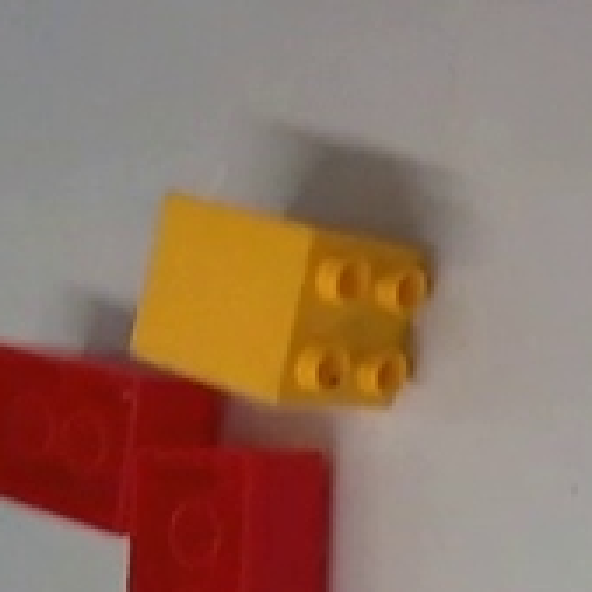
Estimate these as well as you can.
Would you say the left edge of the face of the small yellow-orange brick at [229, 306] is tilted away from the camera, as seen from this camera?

Yes

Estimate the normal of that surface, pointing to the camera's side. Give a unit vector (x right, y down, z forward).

[-0.68, -0.09, -0.73]

